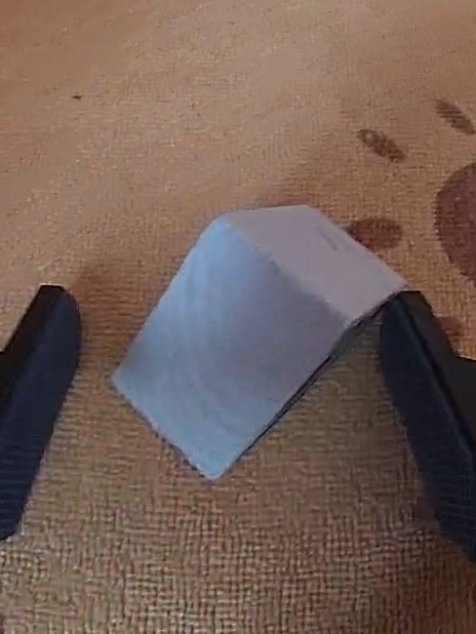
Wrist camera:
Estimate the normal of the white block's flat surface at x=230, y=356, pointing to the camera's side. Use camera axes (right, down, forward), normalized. (-0.49, 0.22, -0.84)
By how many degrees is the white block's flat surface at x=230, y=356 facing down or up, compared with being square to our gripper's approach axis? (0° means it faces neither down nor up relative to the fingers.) up by 17°
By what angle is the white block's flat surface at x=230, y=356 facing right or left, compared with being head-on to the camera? left by 31°
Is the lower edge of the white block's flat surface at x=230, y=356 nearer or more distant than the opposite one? more distant
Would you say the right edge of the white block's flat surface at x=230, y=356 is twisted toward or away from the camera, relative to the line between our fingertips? toward
